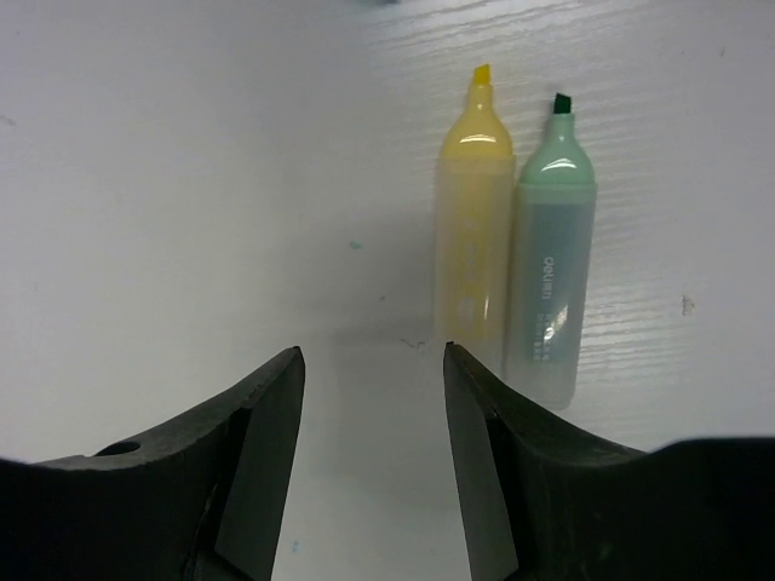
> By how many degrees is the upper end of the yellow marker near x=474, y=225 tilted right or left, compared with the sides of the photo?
right by 3°
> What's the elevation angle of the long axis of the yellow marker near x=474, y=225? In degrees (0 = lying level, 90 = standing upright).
3°
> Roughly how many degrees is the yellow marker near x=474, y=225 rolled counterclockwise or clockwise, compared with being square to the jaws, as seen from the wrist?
0°
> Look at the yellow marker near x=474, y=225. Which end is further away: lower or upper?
the lower end
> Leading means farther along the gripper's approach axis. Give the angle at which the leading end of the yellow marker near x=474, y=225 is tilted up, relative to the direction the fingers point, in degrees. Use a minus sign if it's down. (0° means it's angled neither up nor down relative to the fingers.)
61
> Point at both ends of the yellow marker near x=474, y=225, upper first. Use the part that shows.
x=482, y=64 and x=466, y=372
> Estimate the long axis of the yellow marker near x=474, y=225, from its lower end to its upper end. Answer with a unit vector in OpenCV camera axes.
x=-0.01, y=-0.93, z=-0.36
